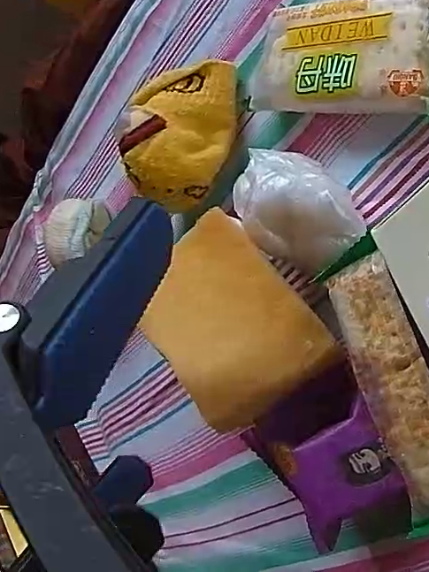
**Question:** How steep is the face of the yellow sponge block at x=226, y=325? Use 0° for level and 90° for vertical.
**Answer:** 22 degrees

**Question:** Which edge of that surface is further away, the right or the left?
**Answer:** left

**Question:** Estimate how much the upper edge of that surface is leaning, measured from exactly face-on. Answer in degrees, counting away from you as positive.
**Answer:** 9

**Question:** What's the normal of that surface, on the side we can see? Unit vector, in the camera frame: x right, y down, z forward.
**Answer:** x=-0.59, y=-0.19, z=-0.79

